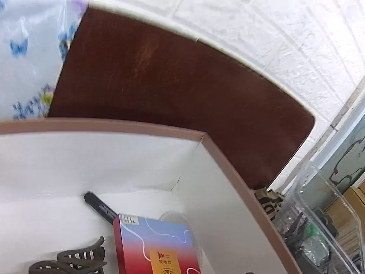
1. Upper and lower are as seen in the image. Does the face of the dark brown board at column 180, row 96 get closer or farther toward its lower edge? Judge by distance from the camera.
Farther.
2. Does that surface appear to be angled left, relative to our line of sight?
No.
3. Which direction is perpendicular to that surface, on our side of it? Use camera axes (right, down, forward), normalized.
x=0.44, y=0.54, z=-0.72
